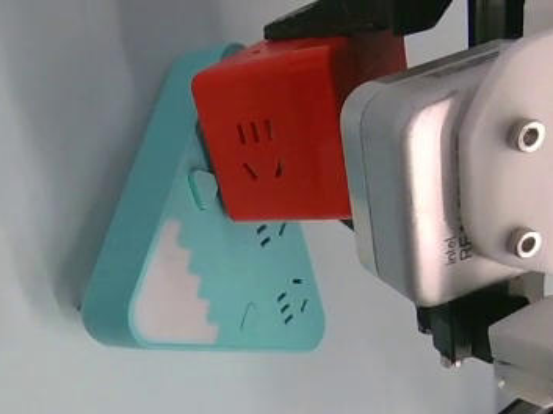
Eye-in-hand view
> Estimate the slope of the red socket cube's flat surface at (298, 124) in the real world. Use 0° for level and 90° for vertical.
75 degrees.
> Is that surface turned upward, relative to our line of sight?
No.
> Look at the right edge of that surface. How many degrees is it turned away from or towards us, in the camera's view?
29 degrees towards.
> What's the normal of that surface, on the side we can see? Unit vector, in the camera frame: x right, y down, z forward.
[-0.49, 0.40, -0.78]
